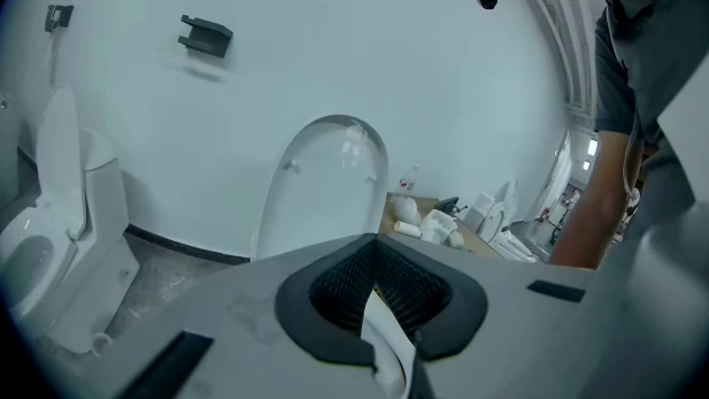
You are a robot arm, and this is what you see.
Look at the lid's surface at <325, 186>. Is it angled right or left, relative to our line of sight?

right

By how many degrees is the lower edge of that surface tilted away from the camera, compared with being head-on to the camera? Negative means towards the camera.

21

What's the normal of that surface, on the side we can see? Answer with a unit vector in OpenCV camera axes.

[0.43, 0.40, -0.81]

